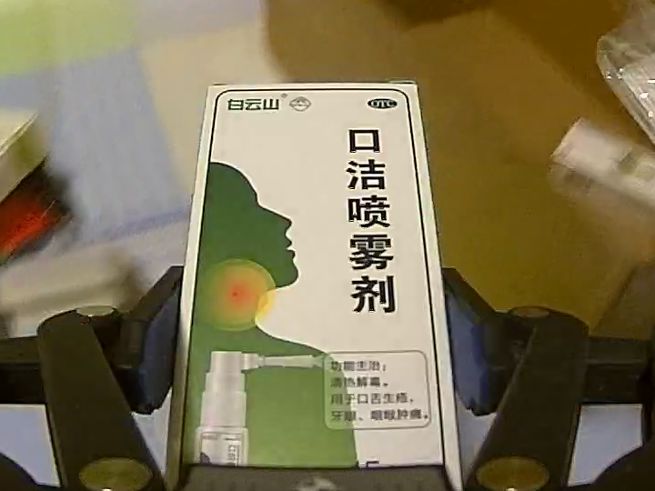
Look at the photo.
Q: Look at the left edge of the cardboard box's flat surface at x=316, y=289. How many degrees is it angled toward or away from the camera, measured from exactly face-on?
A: Away by 1 degree
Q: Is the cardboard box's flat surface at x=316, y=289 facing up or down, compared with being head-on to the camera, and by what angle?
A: Up by 27 degrees
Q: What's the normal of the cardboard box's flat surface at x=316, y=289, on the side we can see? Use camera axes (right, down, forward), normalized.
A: [0.00, -0.52, -0.86]
